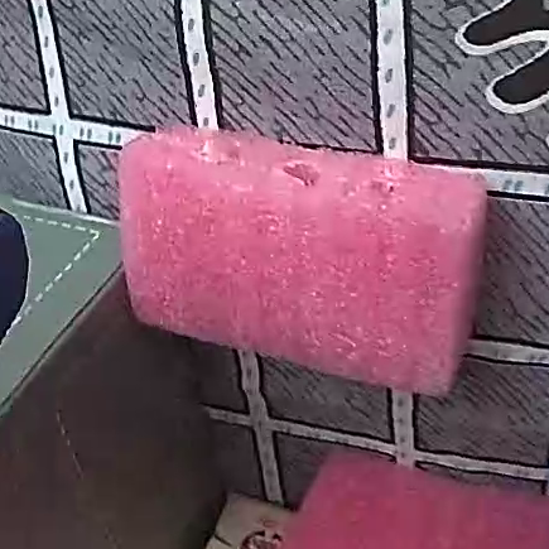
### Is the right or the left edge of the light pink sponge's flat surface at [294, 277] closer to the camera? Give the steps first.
Normal (right, down, forward): (-0.39, 0.47, -0.79)
Result: the right edge

